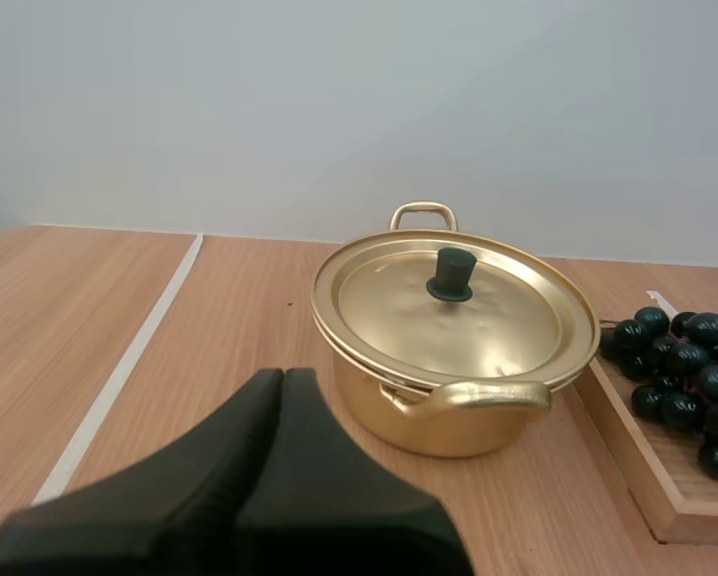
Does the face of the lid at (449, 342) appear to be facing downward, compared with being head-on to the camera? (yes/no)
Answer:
No
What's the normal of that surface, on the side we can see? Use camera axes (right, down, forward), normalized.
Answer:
x=0.05, y=-0.84, z=-0.54
